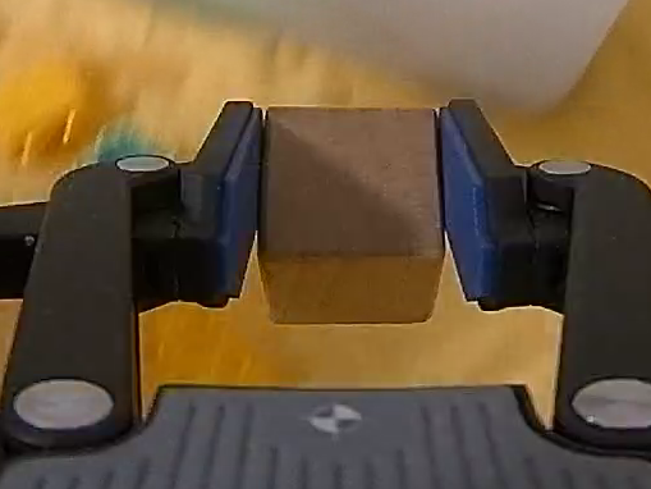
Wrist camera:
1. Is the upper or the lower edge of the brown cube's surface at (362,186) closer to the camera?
The lower edge
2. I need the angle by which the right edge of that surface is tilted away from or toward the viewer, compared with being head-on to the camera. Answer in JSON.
{"direction": "away", "degrees": 2}
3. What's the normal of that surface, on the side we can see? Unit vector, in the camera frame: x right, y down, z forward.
[0.01, -0.32, -0.95]
